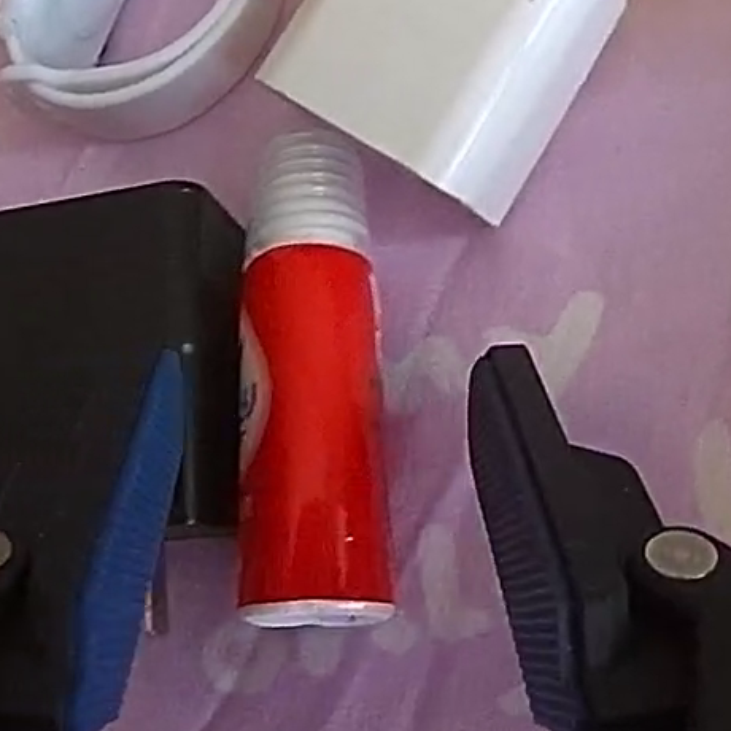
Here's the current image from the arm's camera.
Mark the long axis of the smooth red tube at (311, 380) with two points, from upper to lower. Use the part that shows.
(306, 131) and (316, 628)
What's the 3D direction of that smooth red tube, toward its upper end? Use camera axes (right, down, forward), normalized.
(-0.05, -0.93, 0.37)
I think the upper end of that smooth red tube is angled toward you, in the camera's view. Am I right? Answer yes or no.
no
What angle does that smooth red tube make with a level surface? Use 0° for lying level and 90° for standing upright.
4 deg
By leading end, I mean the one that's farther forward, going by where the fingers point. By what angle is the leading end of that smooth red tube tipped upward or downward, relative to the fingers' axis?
upward by 39 deg
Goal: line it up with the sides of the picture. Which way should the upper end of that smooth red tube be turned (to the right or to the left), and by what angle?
turn it to the right by 1 deg
